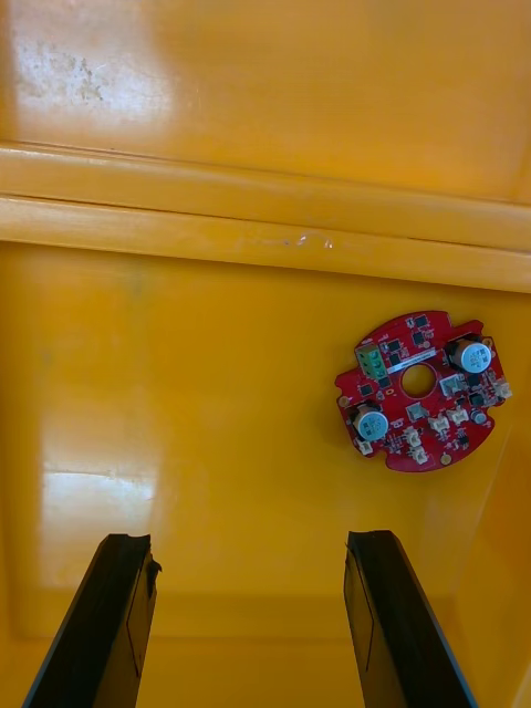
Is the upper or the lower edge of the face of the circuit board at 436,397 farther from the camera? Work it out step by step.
Normal (right, down, forward): (0.01, 0.17, -0.99)
Result: The lower edge
